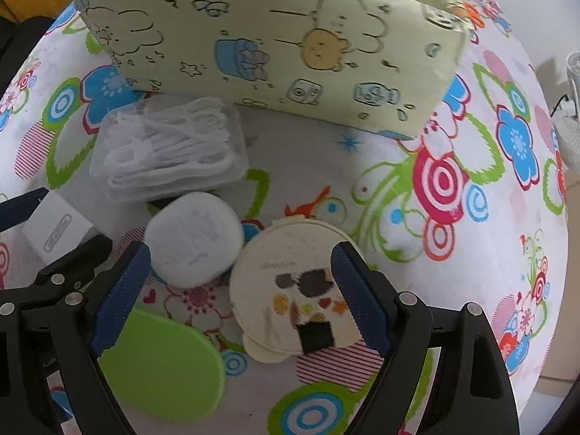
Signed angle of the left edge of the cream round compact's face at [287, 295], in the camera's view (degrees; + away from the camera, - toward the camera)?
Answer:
-4
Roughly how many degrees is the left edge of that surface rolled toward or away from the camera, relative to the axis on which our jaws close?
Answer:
7 degrees away from the camera
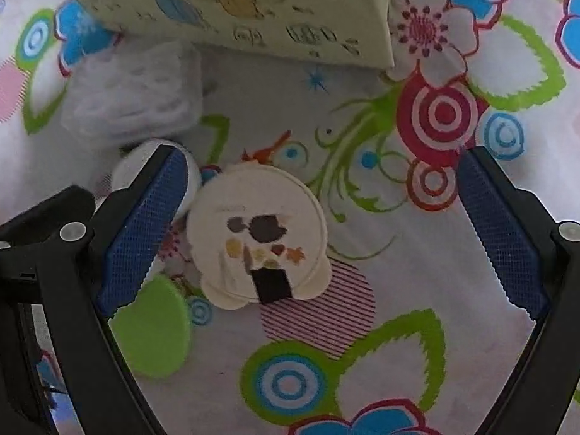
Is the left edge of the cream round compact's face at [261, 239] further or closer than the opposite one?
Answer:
Further
